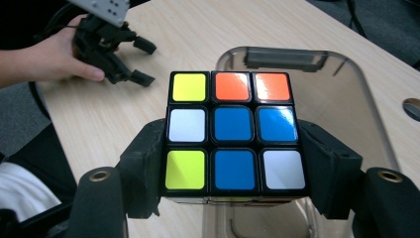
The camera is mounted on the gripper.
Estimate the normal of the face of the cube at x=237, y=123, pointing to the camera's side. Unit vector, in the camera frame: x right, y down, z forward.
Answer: x=0.02, y=-0.42, z=-0.91
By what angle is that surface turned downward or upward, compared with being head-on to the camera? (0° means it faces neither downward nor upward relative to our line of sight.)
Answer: 24 deg upward
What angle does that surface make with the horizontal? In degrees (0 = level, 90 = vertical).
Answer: 5 deg
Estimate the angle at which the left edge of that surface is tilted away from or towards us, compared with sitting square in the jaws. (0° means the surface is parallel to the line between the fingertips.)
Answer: 0 deg
